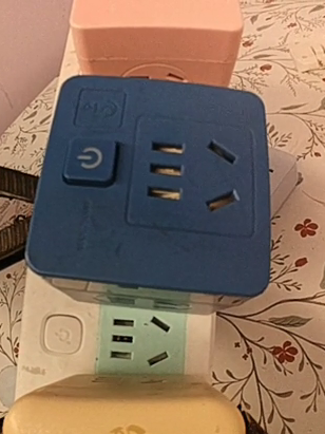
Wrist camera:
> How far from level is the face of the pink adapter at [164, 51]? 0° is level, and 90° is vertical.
76°
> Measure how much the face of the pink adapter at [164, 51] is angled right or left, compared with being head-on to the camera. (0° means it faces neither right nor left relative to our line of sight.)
0°
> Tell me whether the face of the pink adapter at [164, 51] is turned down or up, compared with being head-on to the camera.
Down
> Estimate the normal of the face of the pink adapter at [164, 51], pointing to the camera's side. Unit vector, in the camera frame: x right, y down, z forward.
[-0.02, 0.93, -0.38]
